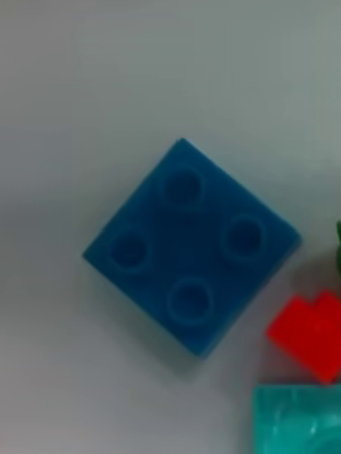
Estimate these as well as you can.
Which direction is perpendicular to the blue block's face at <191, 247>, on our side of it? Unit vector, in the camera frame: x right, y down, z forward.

x=-0.19, y=-0.10, z=-0.98

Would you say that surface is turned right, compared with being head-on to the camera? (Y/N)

N

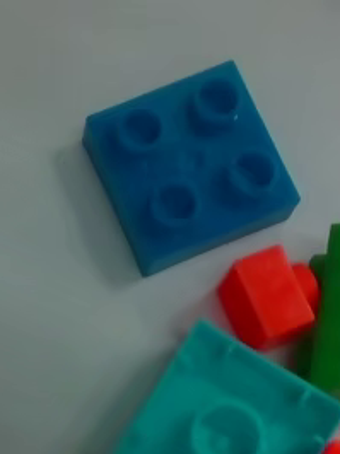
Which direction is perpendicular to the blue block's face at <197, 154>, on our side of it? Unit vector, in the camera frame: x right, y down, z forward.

x=0.14, y=-0.35, z=-0.92

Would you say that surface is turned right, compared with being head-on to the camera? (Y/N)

Y

